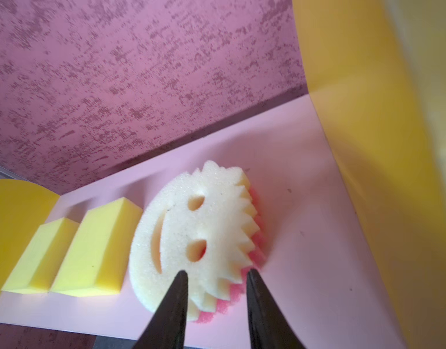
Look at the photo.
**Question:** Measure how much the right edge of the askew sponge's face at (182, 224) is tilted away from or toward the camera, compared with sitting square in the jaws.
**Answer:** toward by 29 deg

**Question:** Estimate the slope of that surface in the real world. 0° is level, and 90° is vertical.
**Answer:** 1 deg

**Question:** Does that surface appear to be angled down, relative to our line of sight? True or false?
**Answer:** false

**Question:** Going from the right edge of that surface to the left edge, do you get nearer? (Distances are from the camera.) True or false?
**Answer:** false

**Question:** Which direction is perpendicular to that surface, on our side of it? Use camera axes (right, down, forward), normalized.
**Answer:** x=-0.44, y=-0.57, z=-0.70

